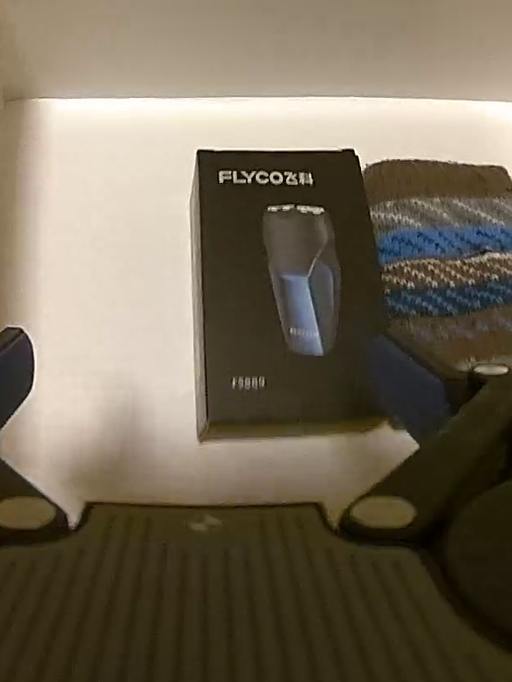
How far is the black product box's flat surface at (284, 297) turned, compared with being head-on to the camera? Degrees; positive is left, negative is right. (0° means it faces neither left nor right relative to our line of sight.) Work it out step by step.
Normal (right, down, forward): [0.17, -0.30, -0.94]
Result: -13
